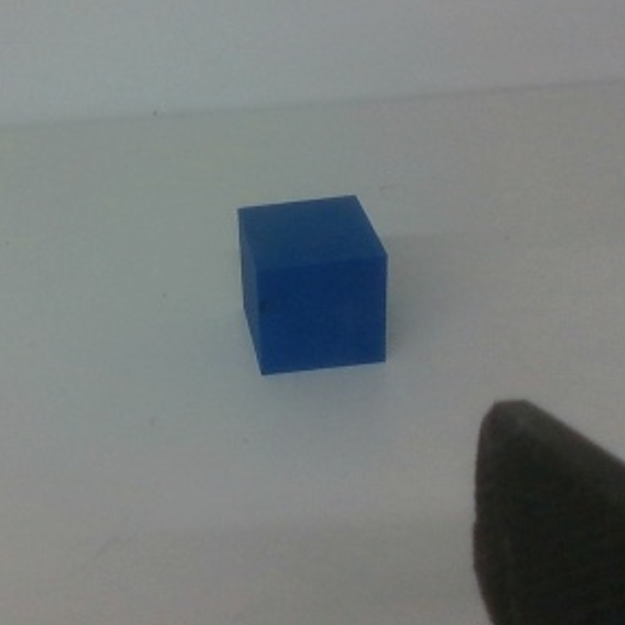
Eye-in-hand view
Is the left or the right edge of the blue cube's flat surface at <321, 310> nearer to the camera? Left.
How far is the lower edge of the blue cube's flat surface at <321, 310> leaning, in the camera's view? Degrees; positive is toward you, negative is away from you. -39
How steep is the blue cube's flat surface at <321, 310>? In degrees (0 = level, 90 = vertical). 85°.
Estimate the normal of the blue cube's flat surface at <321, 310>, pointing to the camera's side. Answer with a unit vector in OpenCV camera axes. (0.14, 0.62, -0.77)
